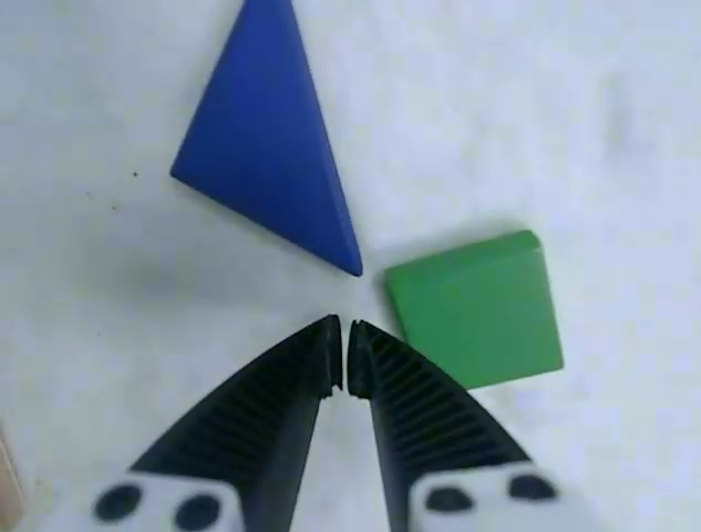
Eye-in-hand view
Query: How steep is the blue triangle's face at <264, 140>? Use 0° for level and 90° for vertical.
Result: 1°
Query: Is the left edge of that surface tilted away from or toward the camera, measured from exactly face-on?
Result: away
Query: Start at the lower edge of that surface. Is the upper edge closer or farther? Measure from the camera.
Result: closer
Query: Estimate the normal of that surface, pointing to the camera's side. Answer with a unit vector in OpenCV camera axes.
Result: [-0.11, 0.39, -0.91]
